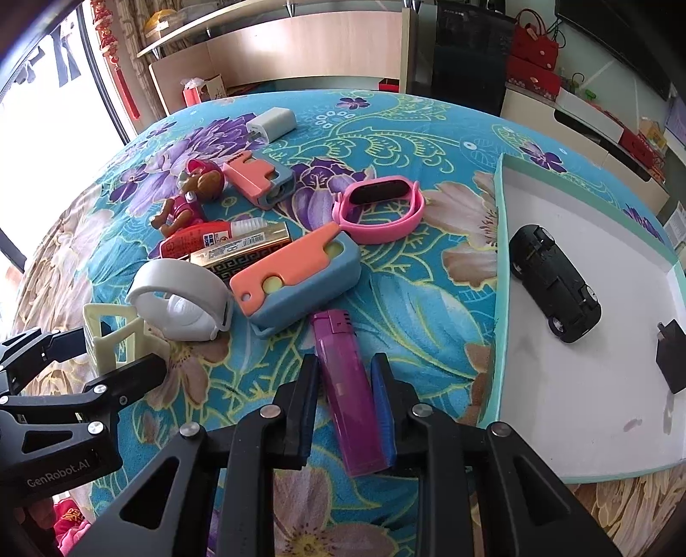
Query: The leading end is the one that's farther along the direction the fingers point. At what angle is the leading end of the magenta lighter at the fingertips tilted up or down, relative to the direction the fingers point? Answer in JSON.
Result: {"direction": "up", "degrees": 45}
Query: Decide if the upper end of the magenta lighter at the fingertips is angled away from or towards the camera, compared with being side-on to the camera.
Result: away
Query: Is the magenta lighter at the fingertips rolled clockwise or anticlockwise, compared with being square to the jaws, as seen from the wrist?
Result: anticlockwise
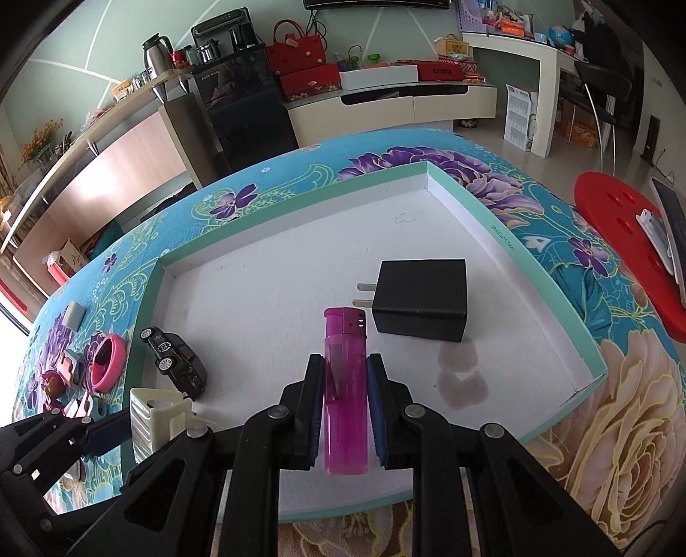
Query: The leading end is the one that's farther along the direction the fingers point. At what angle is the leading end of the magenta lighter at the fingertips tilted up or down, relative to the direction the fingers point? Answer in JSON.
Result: {"direction": "up", "degrees": 55}
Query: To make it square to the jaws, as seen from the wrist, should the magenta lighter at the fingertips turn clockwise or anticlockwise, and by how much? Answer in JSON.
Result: {"turn": "anticlockwise", "degrees": 1}
